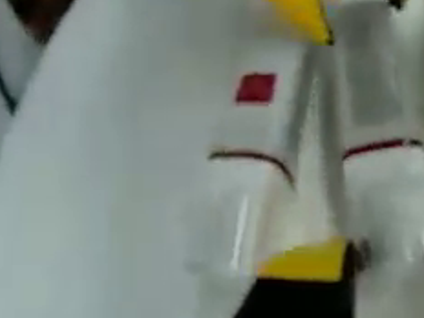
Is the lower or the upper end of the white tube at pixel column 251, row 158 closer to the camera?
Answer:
lower
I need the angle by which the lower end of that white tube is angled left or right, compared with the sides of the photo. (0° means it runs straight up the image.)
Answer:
17° left
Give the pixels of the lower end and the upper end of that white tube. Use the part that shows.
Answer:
column 219, row 279 and column 291, row 39
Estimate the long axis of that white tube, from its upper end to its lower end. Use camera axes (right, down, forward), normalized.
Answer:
(-0.33, 0.84, -0.43)
